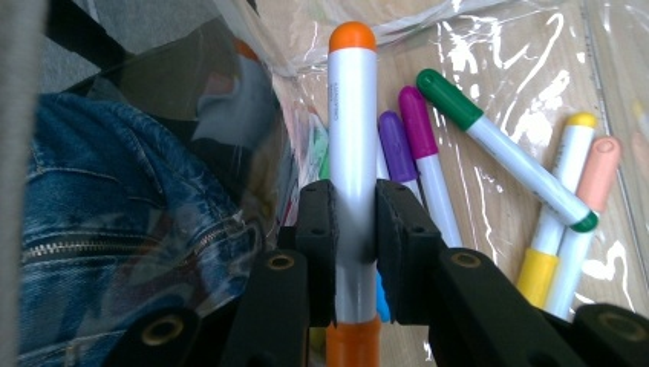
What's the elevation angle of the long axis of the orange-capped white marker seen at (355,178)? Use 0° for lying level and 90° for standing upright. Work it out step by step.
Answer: Ends: upper (351,22); lower (359,332)
Axis, lower to upper (right, down, forward): [-0.02, -1.00, 0.03]
Up: [-0.12, 0.05, -0.99]
Result: 4°
